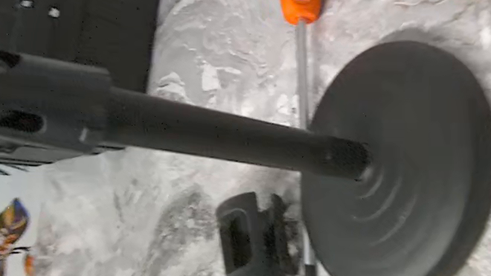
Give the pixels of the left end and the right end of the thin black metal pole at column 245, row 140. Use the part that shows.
column 105, row 113 and column 368, row 164

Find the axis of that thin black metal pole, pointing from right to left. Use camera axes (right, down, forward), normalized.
(-0.83, -0.16, -0.54)

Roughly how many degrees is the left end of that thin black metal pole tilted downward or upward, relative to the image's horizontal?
11° up

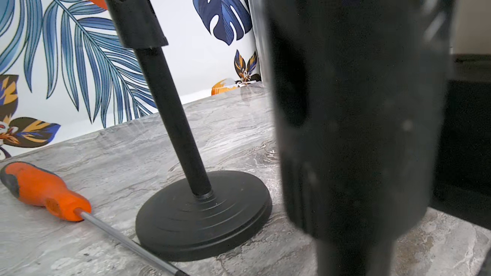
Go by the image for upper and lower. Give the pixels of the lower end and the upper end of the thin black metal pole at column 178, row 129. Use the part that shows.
column 204, row 196 and column 147, row 48

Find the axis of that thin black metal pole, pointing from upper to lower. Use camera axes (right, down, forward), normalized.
(0.16, 0.90, 0.41)

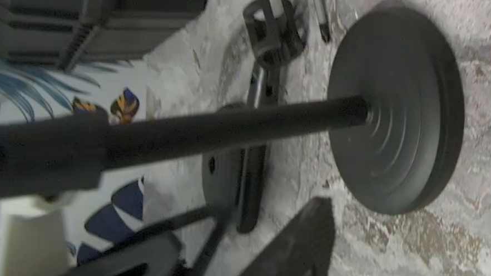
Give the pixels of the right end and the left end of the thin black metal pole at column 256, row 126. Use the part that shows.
column 368, row 107 and column 104, row 150

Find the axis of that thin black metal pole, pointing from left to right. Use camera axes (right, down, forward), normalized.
(0.89, -0.10, 0.45)

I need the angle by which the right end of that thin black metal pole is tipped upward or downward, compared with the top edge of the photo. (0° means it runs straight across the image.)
9° up

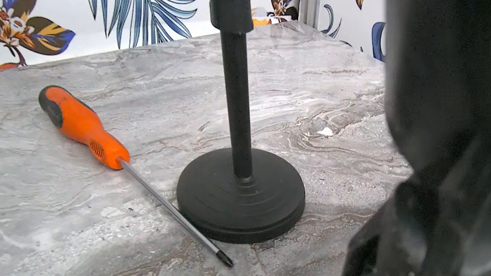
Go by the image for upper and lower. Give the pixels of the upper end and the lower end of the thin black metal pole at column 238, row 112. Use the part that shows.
column 232, row 32 and column 244, row 180

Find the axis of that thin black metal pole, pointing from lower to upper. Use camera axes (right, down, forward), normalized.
(-0.02, -0.84, -0.55)

